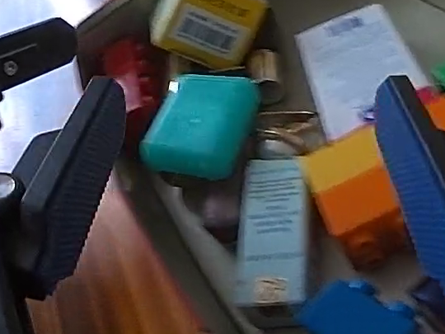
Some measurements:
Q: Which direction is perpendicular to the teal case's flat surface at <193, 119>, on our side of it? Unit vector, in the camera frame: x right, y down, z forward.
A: (-0.28, -0.53, -0.80)
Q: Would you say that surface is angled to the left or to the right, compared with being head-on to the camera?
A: left
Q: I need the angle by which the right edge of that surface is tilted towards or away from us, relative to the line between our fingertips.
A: towards by 15 deg
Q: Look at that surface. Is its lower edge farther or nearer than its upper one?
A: nearer
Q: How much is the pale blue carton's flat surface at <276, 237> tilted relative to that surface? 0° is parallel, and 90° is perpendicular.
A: 5 deg
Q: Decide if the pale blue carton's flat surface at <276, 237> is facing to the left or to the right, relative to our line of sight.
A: left
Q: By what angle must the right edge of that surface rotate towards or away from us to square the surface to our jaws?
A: turn it away from us by 19 deg
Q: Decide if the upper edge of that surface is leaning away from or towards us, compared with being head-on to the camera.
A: away
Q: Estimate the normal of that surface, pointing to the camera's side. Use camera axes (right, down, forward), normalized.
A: (-0.35, -0.55, -0.76)
